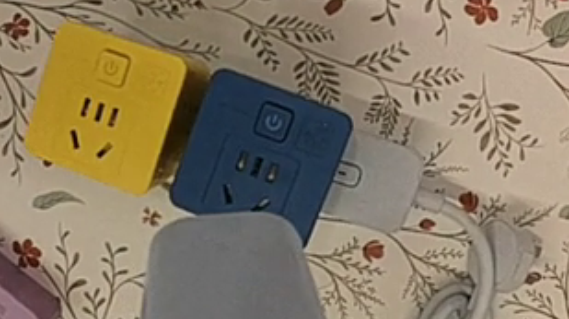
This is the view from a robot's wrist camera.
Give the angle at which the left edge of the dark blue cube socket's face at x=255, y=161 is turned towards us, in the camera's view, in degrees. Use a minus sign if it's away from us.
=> -6
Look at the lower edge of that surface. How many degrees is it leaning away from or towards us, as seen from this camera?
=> away from us by 6°
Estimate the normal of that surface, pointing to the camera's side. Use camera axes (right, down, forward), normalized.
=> x=-0.06, y=0.09, z=-0.99
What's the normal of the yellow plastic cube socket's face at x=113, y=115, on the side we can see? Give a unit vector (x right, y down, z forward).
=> x=-0.04, y=0.11, z=-0.99
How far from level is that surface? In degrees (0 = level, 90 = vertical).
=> 1°
